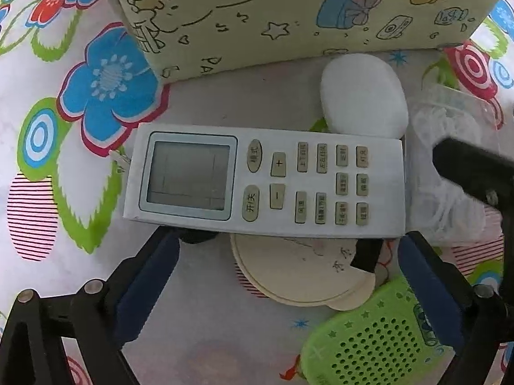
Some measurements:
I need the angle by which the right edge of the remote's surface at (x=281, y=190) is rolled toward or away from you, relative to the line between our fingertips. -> Away by 4°
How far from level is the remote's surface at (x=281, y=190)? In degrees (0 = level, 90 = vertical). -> 1°
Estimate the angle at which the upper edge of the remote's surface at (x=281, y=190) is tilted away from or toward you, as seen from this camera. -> Away by 7°
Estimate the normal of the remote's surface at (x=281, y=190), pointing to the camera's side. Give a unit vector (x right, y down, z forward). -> x=-0.03, y=-0.12, z=-0.99
